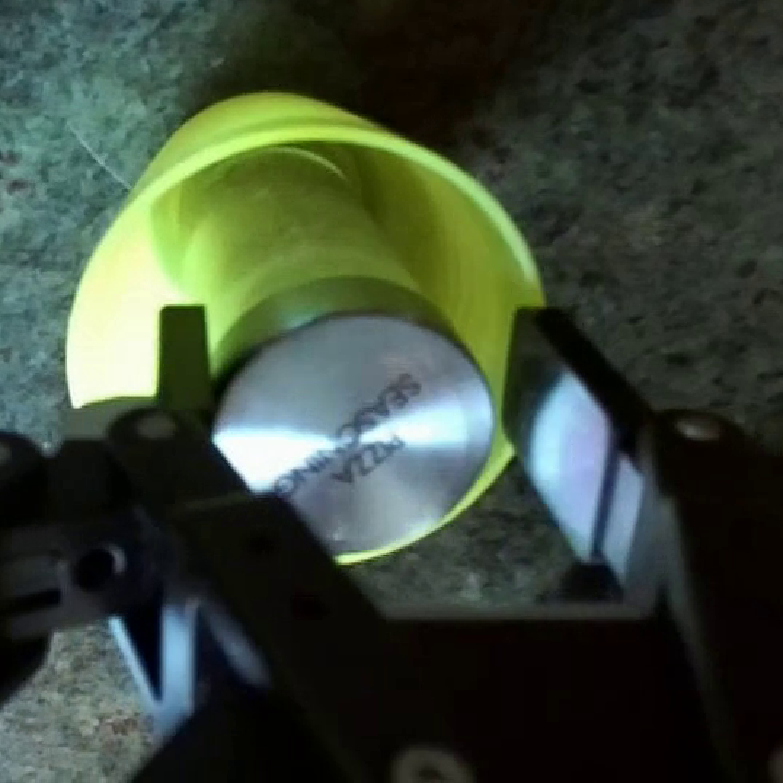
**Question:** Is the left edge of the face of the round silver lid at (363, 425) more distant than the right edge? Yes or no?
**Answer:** no

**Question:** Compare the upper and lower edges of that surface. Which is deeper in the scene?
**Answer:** the lower edge

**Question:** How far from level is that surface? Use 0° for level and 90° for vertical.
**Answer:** 2°

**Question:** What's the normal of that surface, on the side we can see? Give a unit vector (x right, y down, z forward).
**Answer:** [0.23, 0.44, -0.87]

